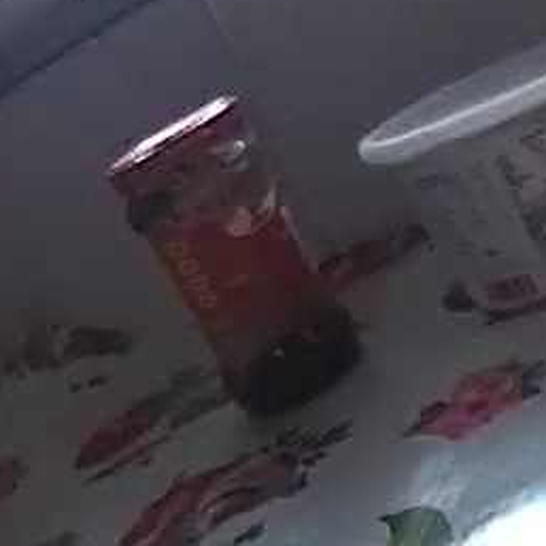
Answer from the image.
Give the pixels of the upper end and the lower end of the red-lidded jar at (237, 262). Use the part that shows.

(168, 125) and (310, 397)

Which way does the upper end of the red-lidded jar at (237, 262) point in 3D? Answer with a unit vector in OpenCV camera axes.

[-0.47, -0.86, -0.20]

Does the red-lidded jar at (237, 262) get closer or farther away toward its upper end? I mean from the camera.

closer

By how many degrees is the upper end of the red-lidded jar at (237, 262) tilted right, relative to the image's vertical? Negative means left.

-28

